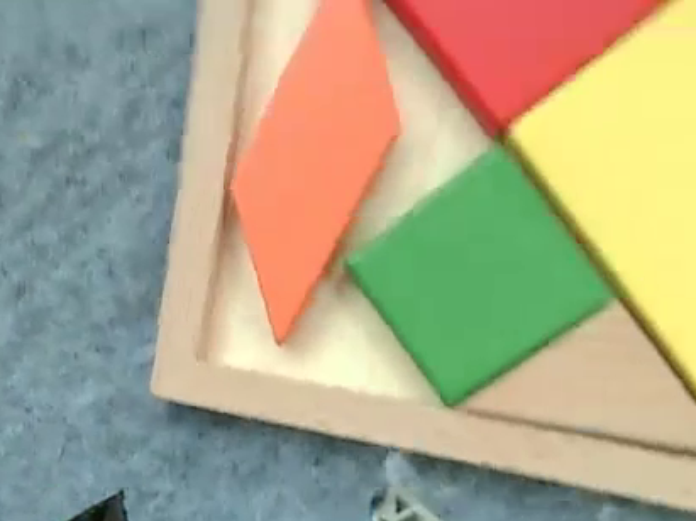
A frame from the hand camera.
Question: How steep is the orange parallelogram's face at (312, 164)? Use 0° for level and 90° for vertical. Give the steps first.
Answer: Normal (right, down, forward): (-0.07, -0.10, -0.99)
Up: (-0.04, -0.09, -0.99)
Result: 2°

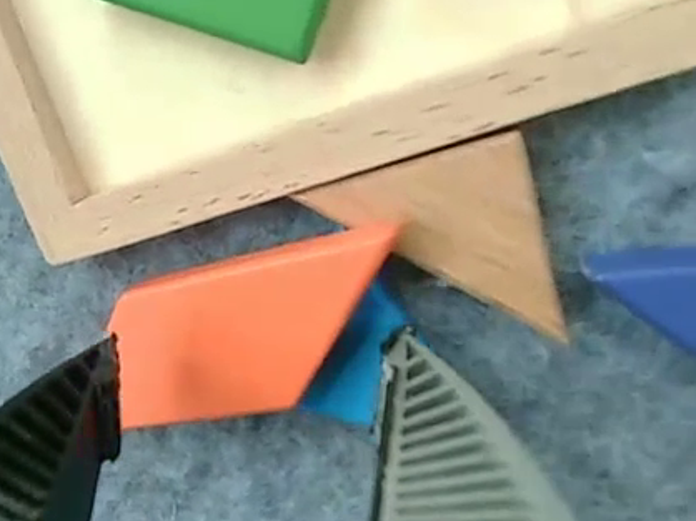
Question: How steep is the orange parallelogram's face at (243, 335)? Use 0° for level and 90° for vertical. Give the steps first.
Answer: Normal (right, down, forward): (-0.26, 0.17, -0.95)
Up: (-0.04, 0.33, -0.94)
Result: 16°

